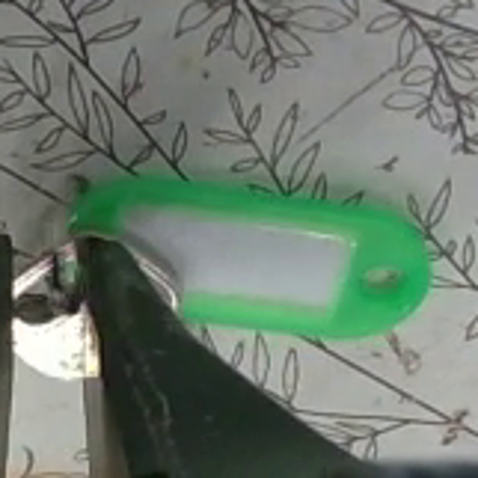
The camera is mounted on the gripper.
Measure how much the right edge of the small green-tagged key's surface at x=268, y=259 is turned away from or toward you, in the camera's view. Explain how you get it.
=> Normal (right, down, forward): x=0.11, y=0.54, z=-0.84
Result: Away by 9 deg.
